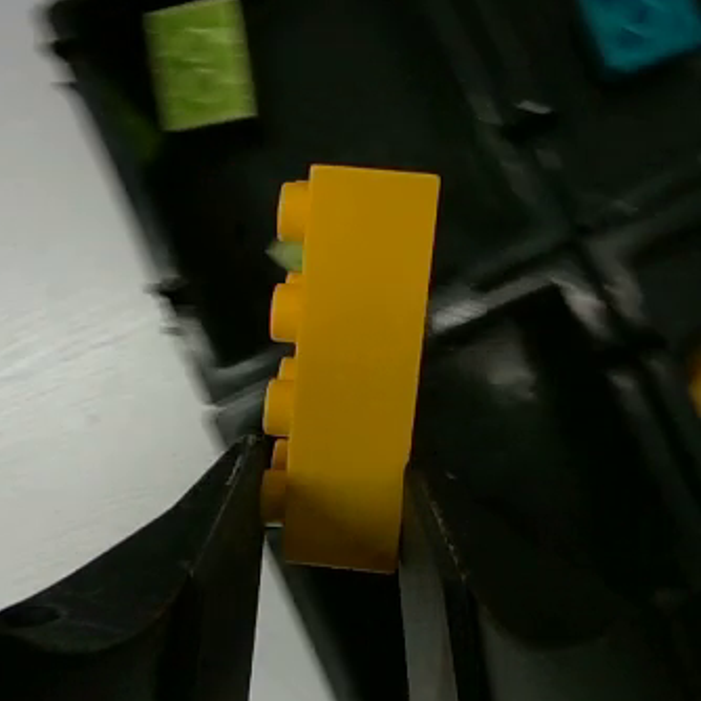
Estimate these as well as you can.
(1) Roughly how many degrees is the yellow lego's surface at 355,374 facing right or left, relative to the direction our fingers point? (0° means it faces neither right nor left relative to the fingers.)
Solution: left by 4°
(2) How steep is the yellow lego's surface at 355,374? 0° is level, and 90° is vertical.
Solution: 13°
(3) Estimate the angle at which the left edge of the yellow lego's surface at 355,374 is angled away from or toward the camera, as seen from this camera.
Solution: away by 2°
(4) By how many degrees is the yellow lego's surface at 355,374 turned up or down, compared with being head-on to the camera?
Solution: down by 11°
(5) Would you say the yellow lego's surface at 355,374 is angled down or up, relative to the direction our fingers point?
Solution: up
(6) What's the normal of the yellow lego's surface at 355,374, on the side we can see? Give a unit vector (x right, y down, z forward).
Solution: x=-0.04, y=0.17, z=-0.99
